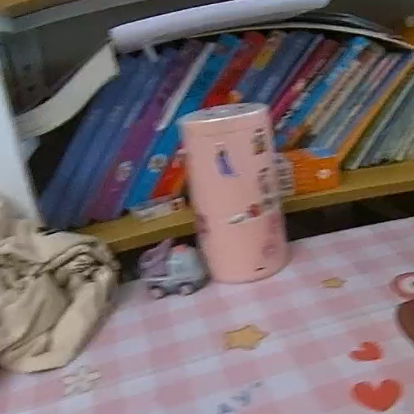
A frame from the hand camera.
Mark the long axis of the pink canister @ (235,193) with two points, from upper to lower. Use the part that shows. (223,105) and (249,281)
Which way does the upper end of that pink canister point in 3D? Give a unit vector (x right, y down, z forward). x=-0.17, y=-0.94, z=-0.31
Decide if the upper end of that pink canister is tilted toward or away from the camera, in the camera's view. toward the camera
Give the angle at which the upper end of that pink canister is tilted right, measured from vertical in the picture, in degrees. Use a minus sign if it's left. -8
